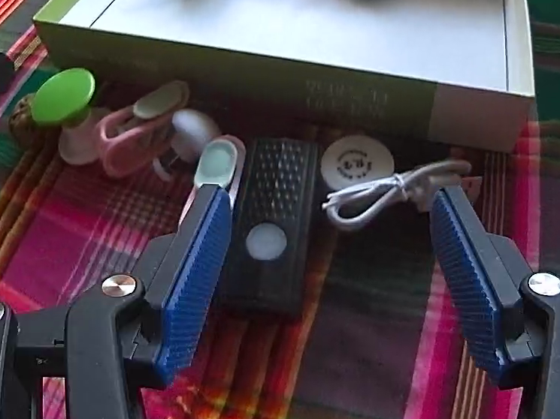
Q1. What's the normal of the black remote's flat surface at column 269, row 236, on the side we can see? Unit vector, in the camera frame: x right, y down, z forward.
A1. [-0.10, -0.47, -0.88]

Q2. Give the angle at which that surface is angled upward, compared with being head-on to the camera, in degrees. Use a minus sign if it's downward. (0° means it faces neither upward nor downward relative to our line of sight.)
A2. 25

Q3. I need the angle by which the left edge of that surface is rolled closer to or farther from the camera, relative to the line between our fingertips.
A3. Farther by 1 deg

